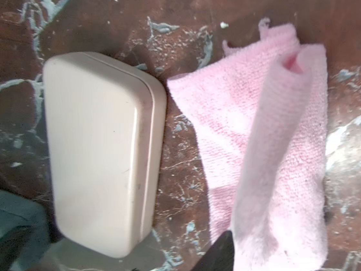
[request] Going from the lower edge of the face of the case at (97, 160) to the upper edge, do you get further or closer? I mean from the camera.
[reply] Closer.
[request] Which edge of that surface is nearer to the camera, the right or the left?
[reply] Right.
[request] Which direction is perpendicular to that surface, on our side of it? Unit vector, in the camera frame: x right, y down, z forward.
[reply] x=-0.56, y=0.41, z=-0.72
